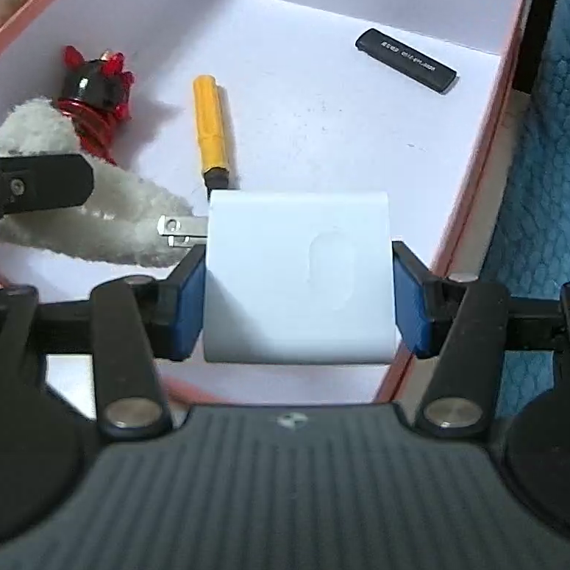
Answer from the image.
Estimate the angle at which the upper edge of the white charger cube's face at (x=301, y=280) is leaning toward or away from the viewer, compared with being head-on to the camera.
12 degrees away
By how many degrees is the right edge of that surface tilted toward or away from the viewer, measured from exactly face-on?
2 degrees away
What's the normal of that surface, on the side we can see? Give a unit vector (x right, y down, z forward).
(0.01, -0.20, -0.98)
